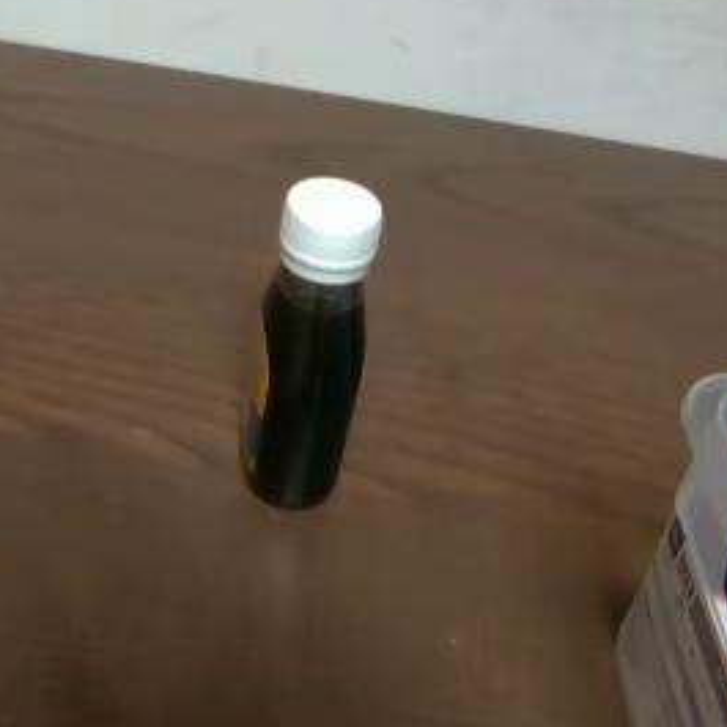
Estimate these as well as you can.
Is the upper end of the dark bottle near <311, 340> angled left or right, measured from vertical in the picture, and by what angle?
9° right
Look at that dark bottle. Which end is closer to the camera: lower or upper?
the upper end
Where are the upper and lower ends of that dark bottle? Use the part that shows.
<337, 179> and <283, 507>
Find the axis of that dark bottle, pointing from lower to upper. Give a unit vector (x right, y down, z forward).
x=0.17, y=-0.82, z=-0.55
